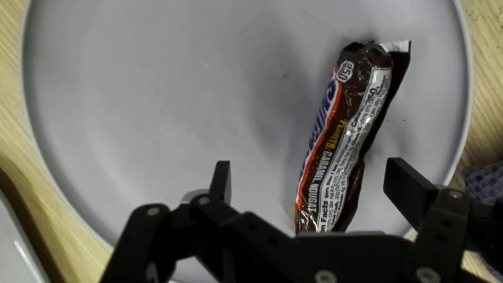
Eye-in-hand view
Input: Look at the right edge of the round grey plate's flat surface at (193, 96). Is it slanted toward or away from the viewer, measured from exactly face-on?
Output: Toward.
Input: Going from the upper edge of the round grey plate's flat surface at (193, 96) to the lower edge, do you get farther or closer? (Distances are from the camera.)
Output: Farther.
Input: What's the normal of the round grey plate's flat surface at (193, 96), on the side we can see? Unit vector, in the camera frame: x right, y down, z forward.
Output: x=-0.12, y=0.33, z=-0.94
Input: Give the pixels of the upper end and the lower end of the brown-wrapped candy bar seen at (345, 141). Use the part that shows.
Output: (380, 35) and (312, 240)
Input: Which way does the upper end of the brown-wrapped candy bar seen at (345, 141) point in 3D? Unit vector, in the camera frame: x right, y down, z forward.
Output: x=0.19, y=-0.91, z=-0.36
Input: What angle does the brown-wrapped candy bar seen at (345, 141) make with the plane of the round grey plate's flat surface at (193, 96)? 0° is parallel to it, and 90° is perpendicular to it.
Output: 1 degree.
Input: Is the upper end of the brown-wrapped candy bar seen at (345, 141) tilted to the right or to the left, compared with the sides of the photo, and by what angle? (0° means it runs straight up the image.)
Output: Right by 18 degrees.
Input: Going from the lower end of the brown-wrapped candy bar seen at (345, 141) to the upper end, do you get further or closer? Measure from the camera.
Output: Closer.
